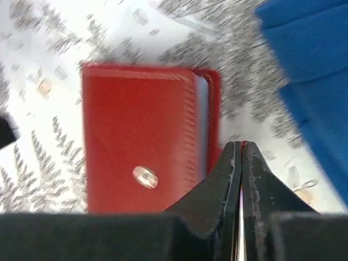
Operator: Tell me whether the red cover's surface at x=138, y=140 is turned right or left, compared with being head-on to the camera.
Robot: Left
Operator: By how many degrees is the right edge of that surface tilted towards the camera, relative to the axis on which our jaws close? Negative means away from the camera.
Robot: 15
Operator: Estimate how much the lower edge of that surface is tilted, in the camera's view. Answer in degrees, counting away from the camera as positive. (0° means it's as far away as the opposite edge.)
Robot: 18
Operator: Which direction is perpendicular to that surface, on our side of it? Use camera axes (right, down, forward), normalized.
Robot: (-0.43, 0.24, -0.87)
